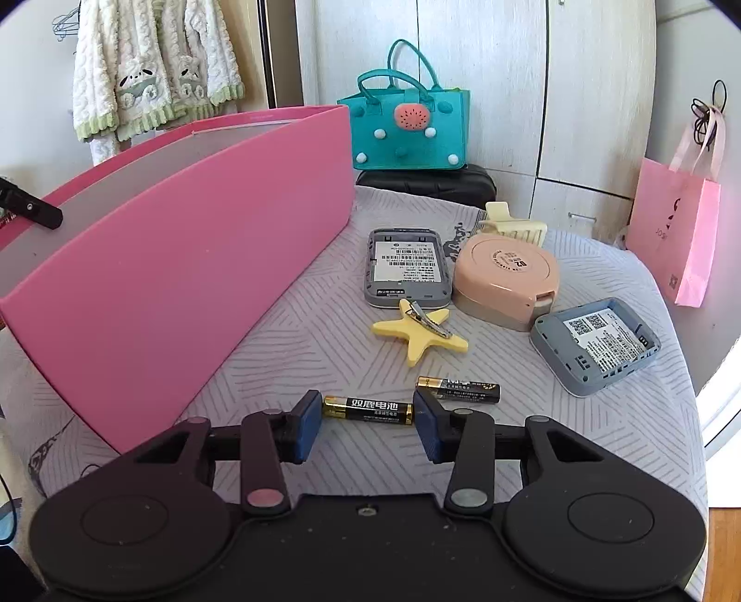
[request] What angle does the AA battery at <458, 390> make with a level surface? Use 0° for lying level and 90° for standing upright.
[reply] 1°.
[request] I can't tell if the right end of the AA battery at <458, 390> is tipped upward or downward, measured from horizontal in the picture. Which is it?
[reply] Down.
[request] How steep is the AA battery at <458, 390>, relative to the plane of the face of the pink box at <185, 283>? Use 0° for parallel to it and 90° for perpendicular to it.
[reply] 82°.
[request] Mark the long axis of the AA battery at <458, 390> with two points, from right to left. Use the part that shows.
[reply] <499, 396> and <417, 383>
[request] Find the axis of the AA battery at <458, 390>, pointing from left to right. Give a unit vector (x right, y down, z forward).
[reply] (0.97, 0.14, -0.18)
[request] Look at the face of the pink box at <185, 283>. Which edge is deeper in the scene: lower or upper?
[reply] Lower.
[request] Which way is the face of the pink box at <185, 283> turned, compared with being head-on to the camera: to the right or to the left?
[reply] Right.
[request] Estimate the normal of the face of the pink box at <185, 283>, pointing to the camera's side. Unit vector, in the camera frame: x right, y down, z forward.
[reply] (0.93, 0.21, -0.30)
